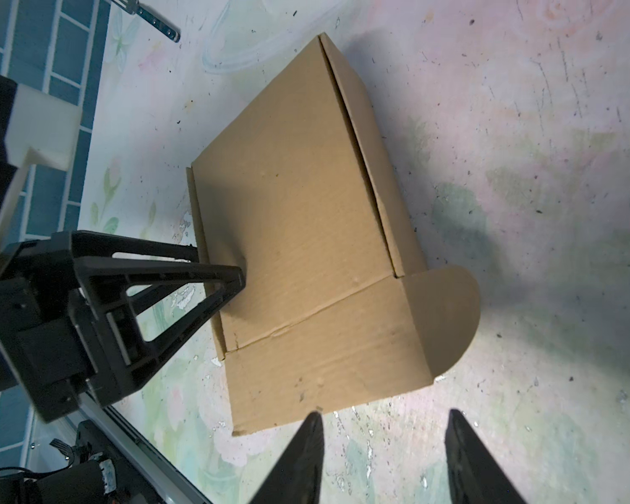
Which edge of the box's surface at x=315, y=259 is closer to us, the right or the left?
Right
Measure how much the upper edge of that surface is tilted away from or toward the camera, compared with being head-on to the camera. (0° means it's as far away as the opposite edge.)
7° away
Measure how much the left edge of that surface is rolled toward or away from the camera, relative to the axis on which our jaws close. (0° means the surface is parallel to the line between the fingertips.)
29° away
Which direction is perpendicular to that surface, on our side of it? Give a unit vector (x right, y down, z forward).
[-0.66, -0.11, -0.74]
